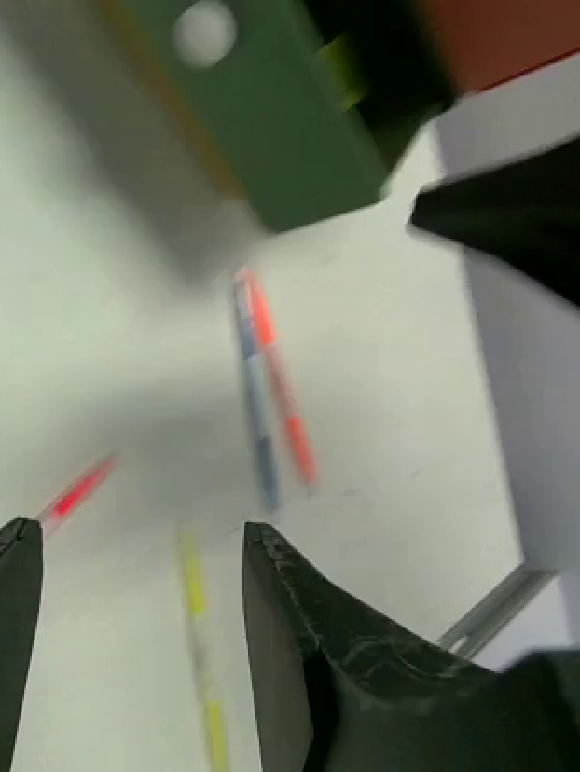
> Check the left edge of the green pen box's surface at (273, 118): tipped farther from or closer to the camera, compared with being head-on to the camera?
Farther from the camera.
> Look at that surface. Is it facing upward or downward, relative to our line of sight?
Downward.
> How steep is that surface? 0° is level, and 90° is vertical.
88°.
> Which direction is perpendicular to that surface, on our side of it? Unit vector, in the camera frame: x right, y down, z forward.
x=-0.41, y=0.68, z=-0.61
